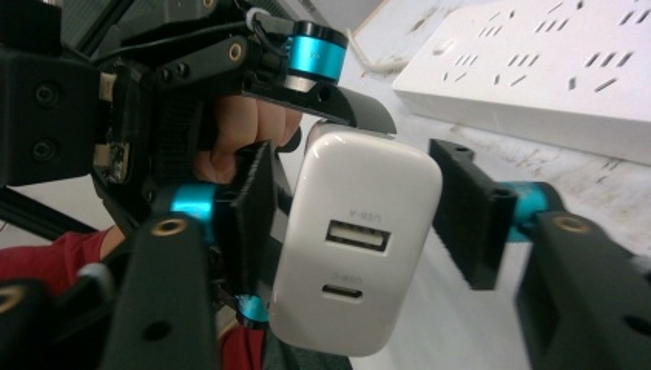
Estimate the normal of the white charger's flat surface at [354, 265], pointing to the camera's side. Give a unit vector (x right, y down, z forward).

x=0.02, y=0.22, z=-0.97

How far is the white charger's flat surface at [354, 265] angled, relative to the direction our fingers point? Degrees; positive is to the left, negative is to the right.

0

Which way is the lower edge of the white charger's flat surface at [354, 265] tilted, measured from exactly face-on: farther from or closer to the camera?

farther from the camera

